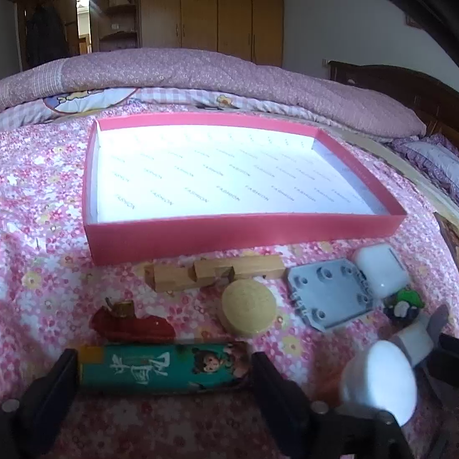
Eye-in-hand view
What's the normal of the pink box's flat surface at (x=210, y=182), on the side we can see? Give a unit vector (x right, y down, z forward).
[0.22, -0.71, -0.67]
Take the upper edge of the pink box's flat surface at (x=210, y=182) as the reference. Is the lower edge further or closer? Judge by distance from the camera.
closer
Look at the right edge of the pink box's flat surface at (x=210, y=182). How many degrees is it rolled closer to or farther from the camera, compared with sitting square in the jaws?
0 degrees
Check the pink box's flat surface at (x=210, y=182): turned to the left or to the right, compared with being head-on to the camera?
to the right
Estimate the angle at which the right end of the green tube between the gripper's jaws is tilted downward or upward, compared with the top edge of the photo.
1 degree upward
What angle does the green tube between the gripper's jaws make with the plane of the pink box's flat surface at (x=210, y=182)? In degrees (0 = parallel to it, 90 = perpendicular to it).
0 degrees
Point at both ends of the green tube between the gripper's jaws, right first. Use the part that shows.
(x=249, y=364) and (x=77, y=367)
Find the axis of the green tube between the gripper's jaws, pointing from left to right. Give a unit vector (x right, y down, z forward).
[0.96, 0.02, 0.28]
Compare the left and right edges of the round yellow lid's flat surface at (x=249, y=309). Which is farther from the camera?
the right edge
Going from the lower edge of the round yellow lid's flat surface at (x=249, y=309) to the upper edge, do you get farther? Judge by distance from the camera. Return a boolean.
true
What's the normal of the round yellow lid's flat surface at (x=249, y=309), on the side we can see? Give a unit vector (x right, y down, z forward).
[0.23, -0.65, -0.73]
